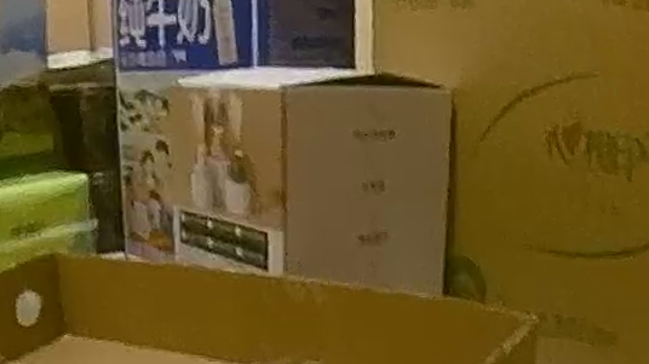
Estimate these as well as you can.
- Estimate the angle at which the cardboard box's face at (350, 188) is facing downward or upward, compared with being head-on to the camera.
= 9° down
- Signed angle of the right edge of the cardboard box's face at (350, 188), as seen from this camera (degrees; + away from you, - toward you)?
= 39
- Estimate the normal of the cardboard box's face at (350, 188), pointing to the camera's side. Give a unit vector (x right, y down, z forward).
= x=0.60, y=0.11, z=-0.79
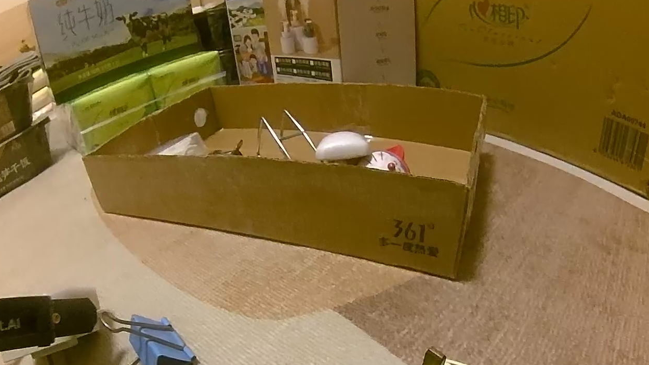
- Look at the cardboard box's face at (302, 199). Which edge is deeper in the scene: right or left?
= left
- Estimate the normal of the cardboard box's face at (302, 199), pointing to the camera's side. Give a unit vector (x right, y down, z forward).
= x=-0.38, y=0.46, z=-0.80
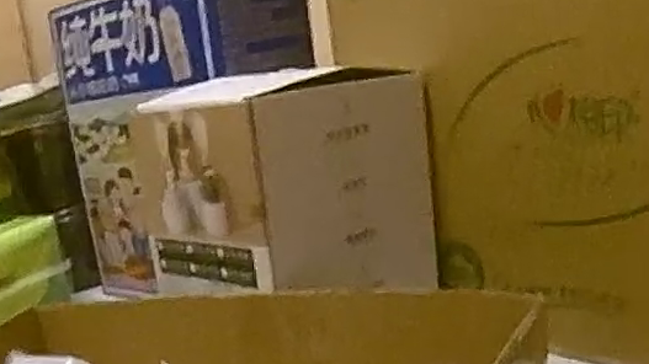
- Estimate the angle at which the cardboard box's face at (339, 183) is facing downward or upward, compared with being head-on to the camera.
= 3° down
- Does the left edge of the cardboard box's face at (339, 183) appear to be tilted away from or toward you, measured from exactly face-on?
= toward
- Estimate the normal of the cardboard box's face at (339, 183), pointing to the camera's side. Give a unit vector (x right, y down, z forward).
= x=0.64, y=0.04, z=-0.76
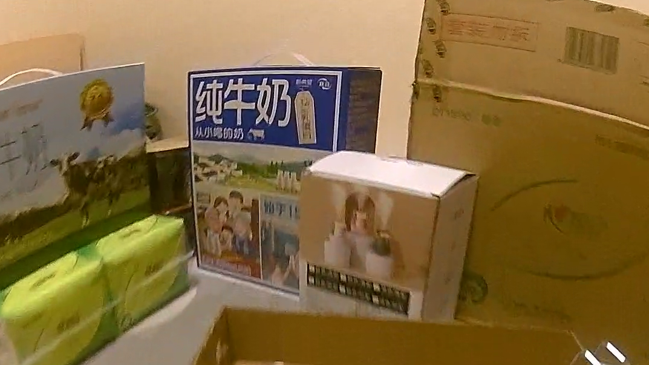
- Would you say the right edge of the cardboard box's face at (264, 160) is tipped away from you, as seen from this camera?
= no
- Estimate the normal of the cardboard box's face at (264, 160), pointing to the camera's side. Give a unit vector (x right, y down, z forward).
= x=-0.48, y=0.19, z=-0.85
